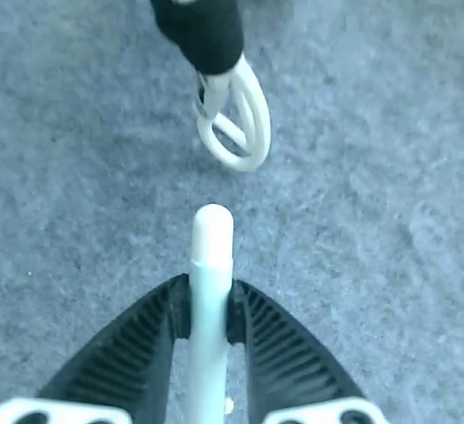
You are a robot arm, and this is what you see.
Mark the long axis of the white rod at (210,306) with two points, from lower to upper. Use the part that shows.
(206,423) and (213,204)
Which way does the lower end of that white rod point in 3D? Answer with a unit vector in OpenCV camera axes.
x=-0.04, y=0.96, z=0.26
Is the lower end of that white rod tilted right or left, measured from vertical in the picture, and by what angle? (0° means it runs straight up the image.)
left by 2°
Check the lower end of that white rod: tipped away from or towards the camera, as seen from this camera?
away from the camera
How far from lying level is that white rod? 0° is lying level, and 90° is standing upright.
23°
